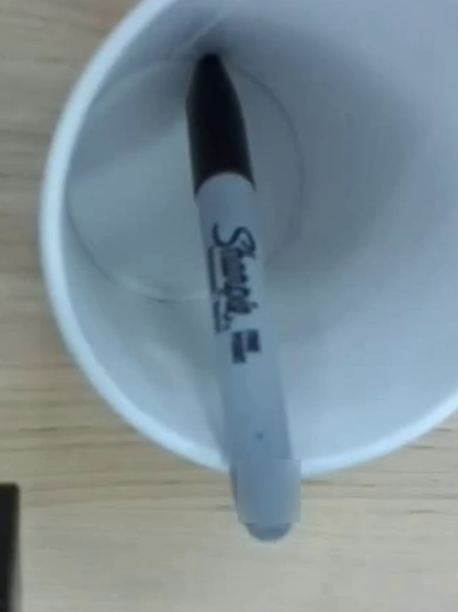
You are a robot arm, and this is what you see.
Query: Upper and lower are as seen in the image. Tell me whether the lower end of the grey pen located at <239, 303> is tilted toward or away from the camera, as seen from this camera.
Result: toward the camera
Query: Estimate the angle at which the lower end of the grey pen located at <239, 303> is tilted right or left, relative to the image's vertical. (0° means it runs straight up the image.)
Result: right by 7°
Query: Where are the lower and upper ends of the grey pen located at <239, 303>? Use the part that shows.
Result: <267, 541> and <209, 54>
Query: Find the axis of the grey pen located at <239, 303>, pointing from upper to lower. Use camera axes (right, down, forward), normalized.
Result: [0.09, 0.72, -0.69]
